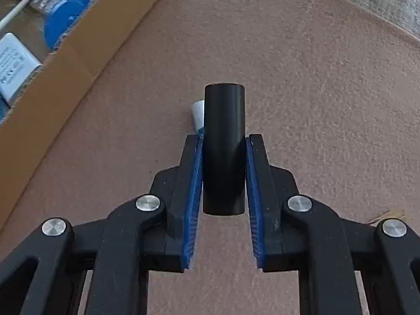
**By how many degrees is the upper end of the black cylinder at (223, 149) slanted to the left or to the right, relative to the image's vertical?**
1° right

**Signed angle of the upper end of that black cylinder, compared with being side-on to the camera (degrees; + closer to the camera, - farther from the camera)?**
3

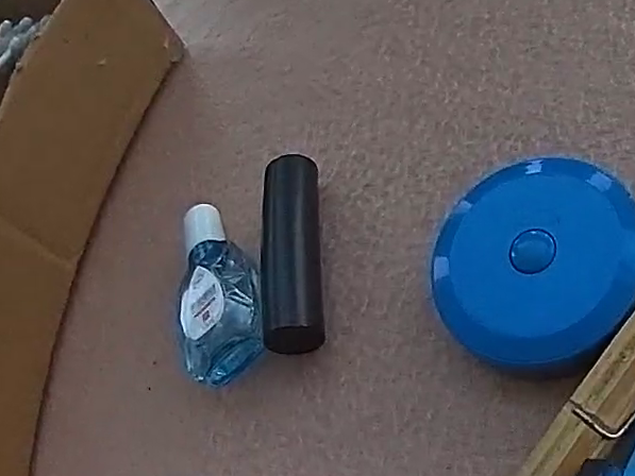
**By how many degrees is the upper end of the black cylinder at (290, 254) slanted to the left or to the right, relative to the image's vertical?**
1° left

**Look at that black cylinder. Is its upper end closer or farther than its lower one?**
Farther

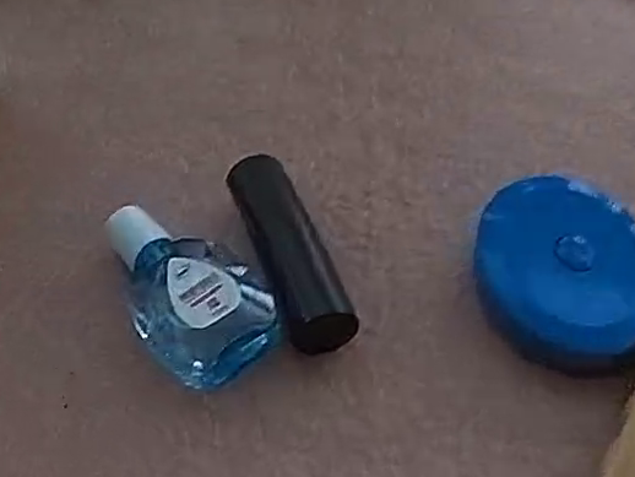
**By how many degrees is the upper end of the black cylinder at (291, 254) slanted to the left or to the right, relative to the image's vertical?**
24° left

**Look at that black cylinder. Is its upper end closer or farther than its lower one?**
Farther

